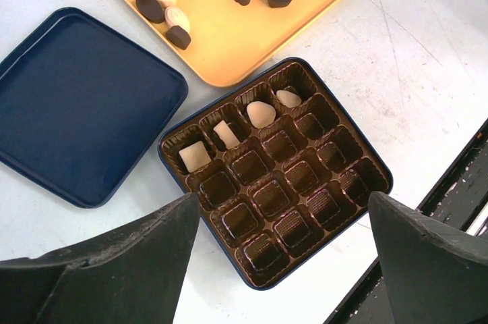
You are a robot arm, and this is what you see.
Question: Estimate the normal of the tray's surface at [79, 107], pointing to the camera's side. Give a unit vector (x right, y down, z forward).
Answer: [-0.03, -0.19, -0.98]

